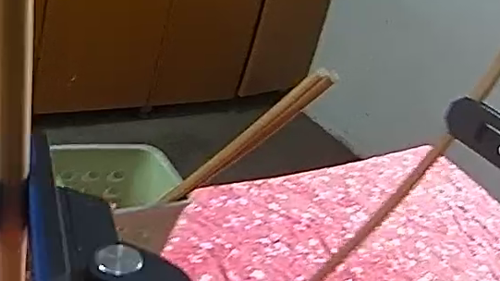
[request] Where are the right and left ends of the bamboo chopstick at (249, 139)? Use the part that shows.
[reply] (332, 71) and (163, 203)
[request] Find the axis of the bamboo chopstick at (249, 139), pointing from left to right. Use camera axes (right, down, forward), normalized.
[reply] x=0.74, y=-0.56, z=-0.38
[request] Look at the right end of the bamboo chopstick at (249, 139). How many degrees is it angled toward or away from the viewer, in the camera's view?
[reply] Toward by 23 degrees
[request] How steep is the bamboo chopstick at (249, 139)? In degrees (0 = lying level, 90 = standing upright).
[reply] 60 degrees
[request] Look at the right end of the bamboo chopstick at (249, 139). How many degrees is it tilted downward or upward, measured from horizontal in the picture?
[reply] Up by 38 degrees
